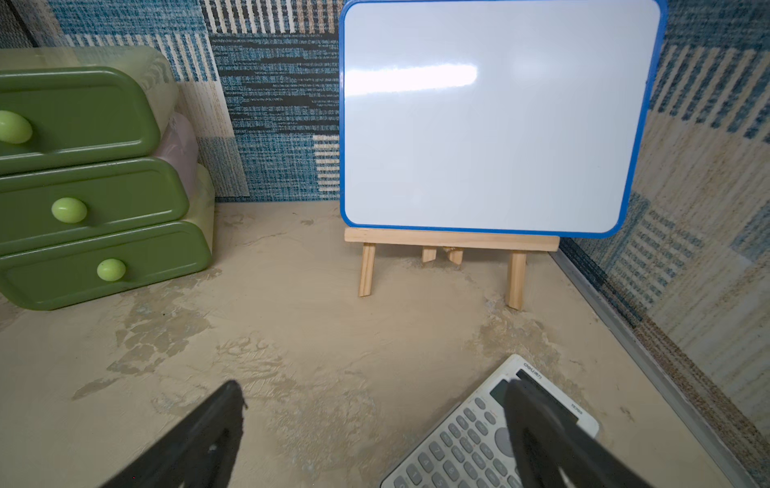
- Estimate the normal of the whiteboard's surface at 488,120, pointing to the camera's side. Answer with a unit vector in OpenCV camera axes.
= x=-0.05, y=0.25, z=-0.97
